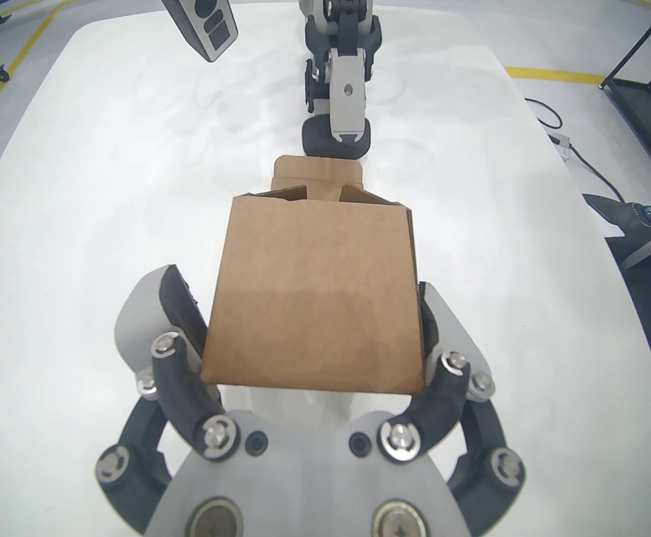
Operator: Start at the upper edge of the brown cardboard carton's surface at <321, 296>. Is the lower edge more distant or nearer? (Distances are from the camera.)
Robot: nearer
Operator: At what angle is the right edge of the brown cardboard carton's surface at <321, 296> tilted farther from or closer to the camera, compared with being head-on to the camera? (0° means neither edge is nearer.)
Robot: farther by 2°
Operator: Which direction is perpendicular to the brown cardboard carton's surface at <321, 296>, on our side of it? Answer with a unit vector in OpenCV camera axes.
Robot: [0.05, -0.42, -0.91]
